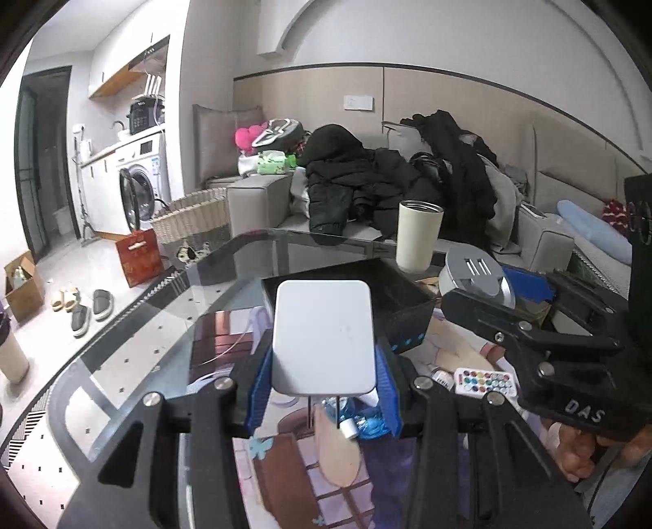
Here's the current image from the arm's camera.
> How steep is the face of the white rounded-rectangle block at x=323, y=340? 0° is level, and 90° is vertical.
31°
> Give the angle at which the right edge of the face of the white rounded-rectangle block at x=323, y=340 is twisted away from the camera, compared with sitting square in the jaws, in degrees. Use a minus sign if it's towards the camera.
0
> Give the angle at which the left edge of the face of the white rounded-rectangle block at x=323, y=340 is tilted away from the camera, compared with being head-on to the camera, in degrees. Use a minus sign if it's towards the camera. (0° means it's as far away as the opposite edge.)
-1
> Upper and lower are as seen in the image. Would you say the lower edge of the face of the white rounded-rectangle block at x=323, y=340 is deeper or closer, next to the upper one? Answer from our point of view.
closer
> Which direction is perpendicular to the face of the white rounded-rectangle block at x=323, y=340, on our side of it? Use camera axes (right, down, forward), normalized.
x=0.03, y=-0.51, z=-0.86
